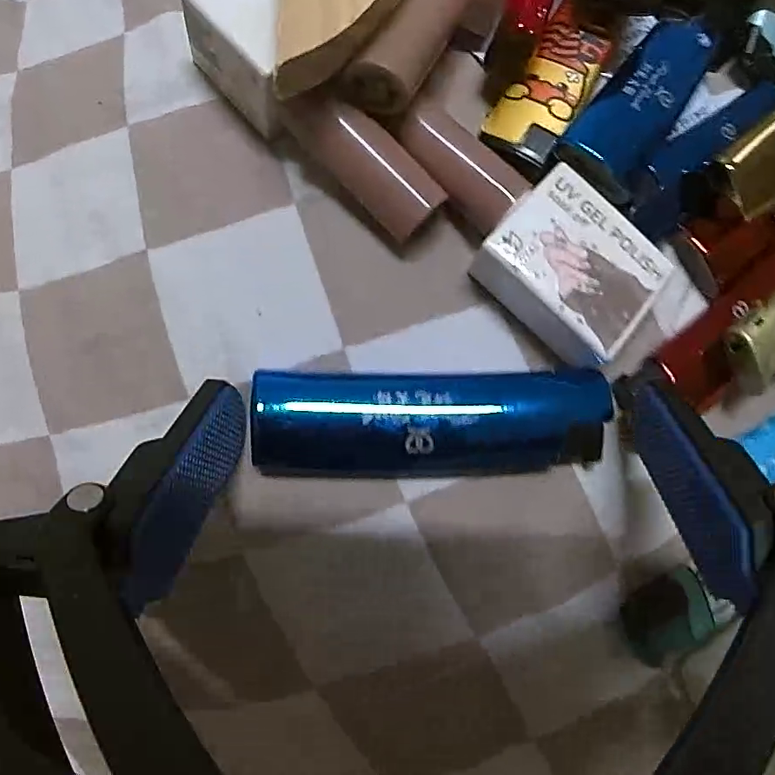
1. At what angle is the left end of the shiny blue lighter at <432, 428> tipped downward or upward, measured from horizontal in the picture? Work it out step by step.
Ends: left <249, 425>; right <614, 417>
Result: Down by 1°
